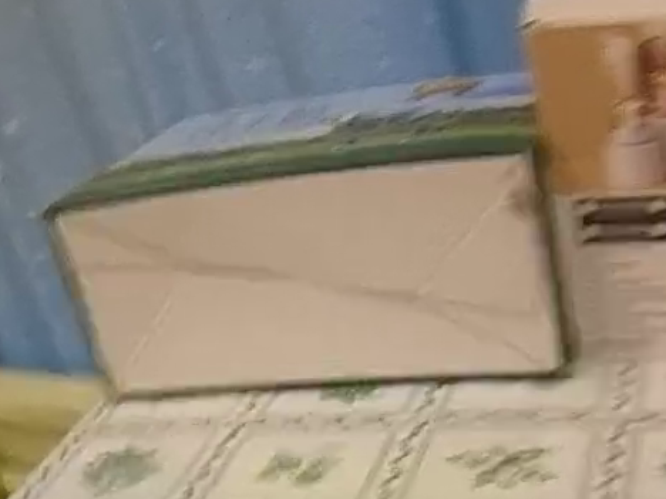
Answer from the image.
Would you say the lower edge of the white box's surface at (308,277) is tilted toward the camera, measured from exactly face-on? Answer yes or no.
no

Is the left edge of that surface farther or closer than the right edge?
farther

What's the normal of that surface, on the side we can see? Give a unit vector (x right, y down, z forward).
(-0.29, 0.31, -0.91)

